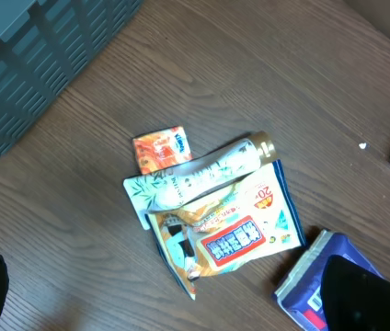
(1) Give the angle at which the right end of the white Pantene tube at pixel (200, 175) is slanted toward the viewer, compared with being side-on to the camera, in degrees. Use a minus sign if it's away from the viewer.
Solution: -4
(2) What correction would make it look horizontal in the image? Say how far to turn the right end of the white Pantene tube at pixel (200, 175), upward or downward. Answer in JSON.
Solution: {"turn": "down", "degrees": 23}
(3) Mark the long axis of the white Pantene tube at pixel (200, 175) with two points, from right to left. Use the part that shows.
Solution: (273, 144) and (131, 204)
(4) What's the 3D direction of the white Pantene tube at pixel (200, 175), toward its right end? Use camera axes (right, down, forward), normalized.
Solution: x=0.92, y=-0.39, z=0.05
